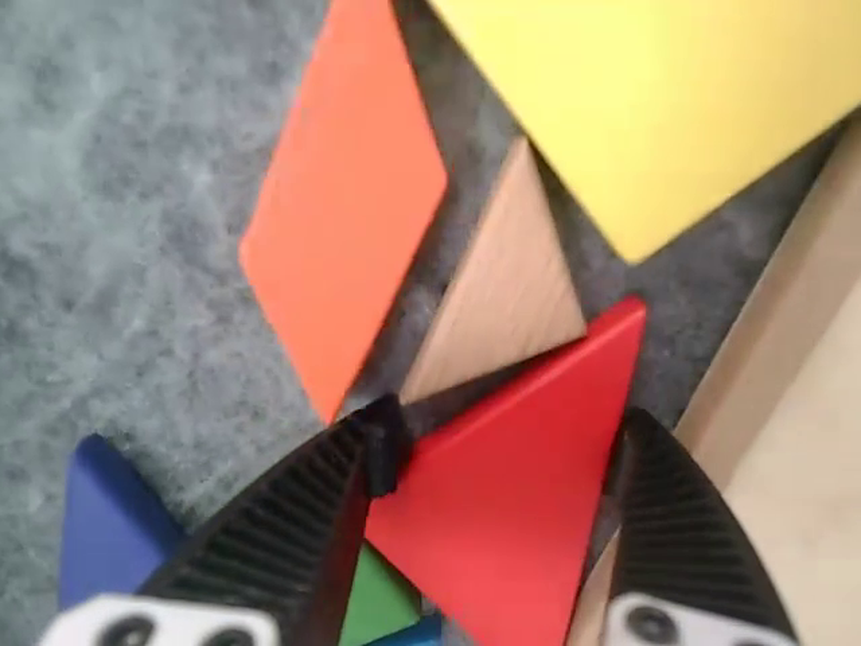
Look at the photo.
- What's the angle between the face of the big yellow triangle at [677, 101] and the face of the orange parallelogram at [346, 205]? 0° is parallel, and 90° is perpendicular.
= 2°.
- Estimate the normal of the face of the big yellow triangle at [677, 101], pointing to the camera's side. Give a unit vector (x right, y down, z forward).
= x=-0.01, y=0.36, z=-0.93
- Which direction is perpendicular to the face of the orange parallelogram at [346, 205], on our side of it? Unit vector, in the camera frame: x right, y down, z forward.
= x=0.02, y=0.37, z=-0.93
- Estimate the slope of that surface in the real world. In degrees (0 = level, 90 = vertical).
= 2°.
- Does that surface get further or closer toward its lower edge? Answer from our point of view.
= Further.
